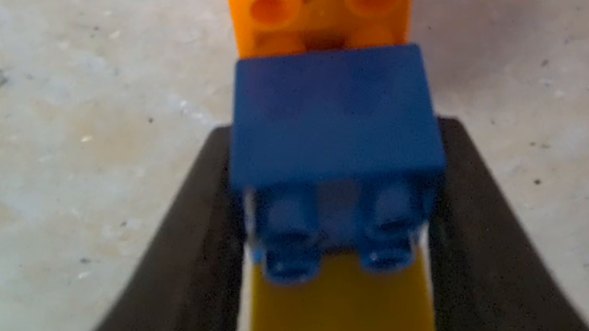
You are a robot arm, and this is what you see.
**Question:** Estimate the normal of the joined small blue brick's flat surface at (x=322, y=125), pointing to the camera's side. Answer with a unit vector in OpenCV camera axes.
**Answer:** (-0.05, -0.42, -0.91)

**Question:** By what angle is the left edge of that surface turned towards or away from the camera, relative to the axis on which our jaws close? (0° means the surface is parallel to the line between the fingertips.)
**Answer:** away from the camera by 1°

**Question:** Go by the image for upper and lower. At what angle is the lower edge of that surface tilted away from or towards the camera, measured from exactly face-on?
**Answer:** towards the camera by 28°

